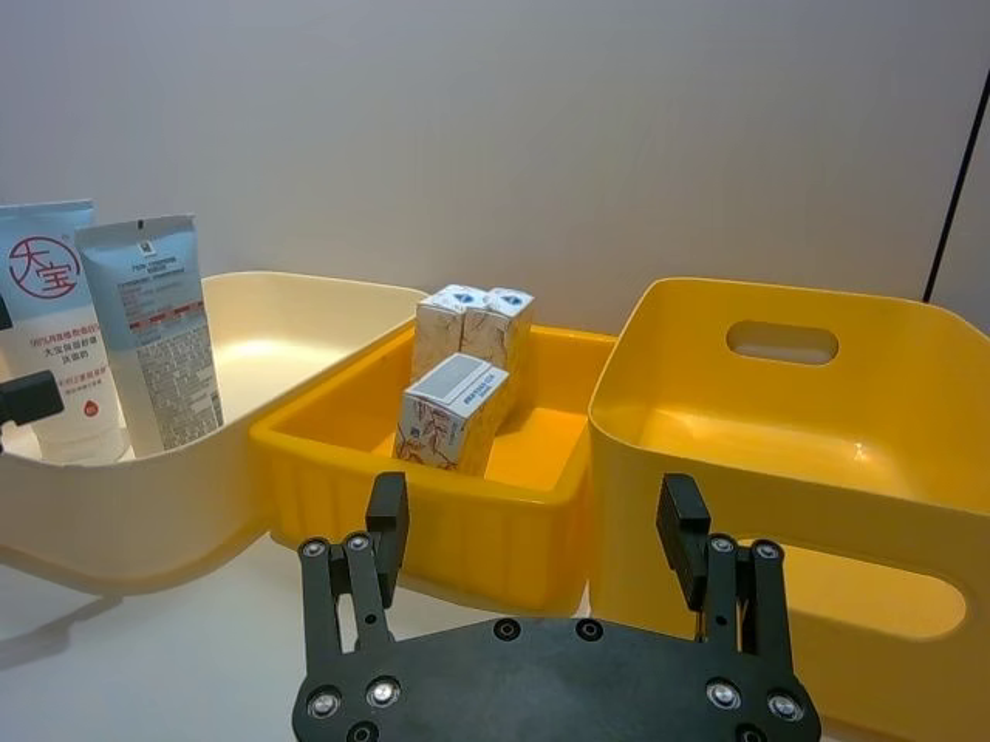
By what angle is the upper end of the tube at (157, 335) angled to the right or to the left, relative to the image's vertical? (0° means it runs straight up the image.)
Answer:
11 degrees left
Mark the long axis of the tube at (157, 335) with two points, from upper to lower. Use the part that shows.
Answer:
(134, 217) and (179, 449)
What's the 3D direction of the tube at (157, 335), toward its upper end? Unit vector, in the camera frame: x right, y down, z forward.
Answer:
[-0.06, -0.97, -0.24]
